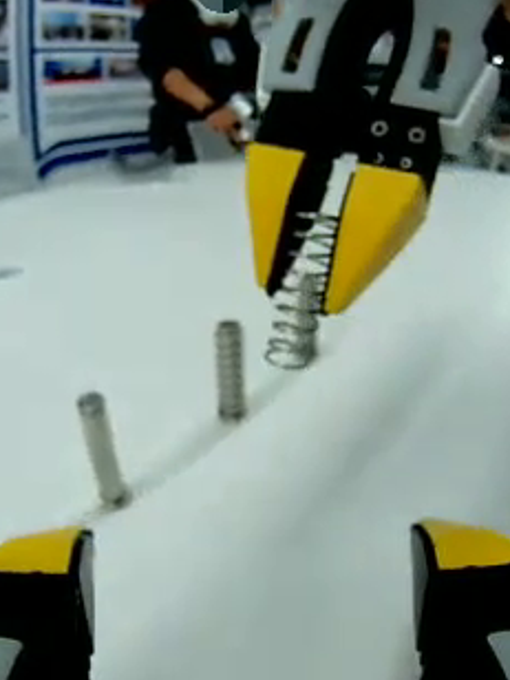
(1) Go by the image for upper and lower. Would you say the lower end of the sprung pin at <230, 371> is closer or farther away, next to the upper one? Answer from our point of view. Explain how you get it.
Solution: Ends: lower <232, 422>; upper <228, 321>
Axis, upper to lower (right, down, forward): x=0.01, y=0.88, z=0.47
Result: farther away
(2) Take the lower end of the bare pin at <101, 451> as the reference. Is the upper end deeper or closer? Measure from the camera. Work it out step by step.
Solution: Ends: upper <87, 391>; lower <117, 509>
Axis, lower to upper (right, down, forward): x=0.00, y=-0.88, z=-0.48
Result: closer
